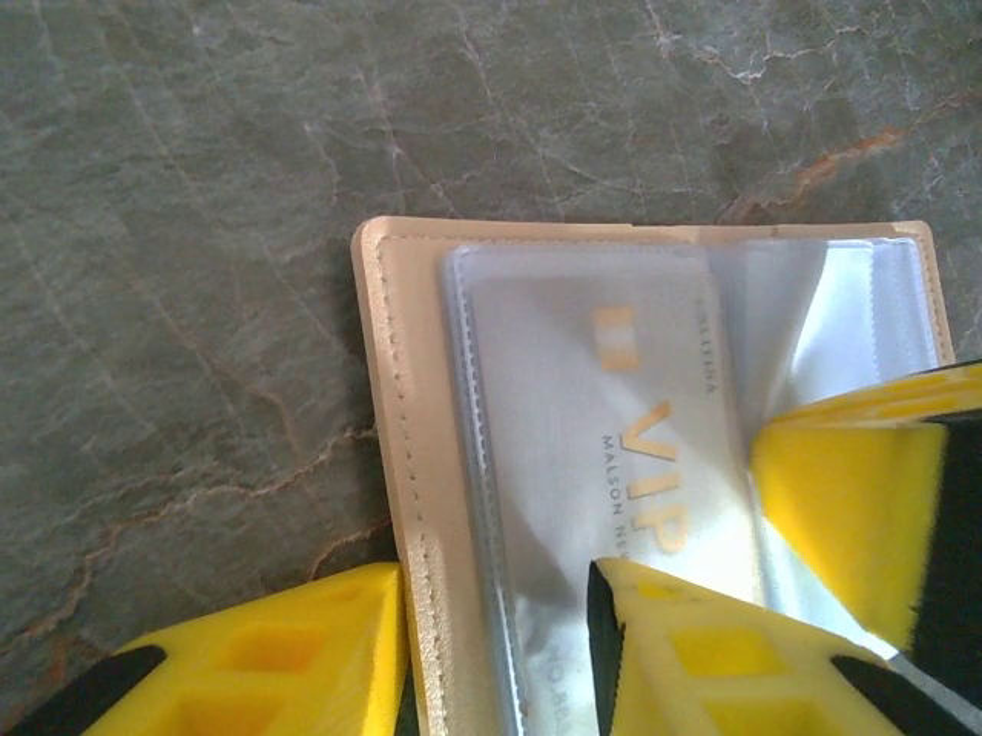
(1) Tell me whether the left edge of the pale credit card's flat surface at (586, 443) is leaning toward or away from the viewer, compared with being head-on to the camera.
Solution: toward the viewer
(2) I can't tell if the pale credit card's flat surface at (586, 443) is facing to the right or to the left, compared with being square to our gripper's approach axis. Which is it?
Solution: to the right
